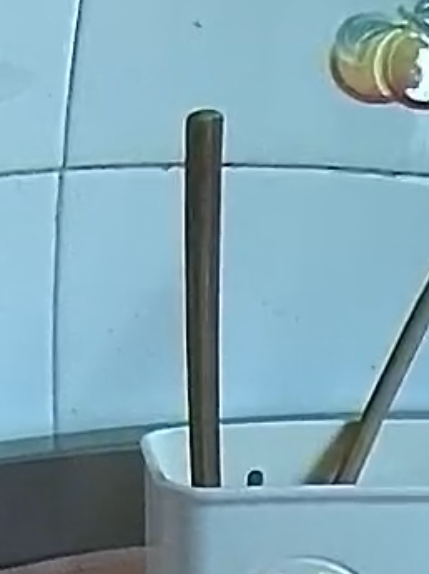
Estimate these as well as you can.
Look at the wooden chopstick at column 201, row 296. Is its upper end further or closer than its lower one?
Closer

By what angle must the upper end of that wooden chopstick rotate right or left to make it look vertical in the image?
0 degrees

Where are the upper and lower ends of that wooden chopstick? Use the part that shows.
column 205, row 108 and column 205, row 487

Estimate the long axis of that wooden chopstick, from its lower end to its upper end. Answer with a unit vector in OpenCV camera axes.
(-0.02, -0.88, -0.48)

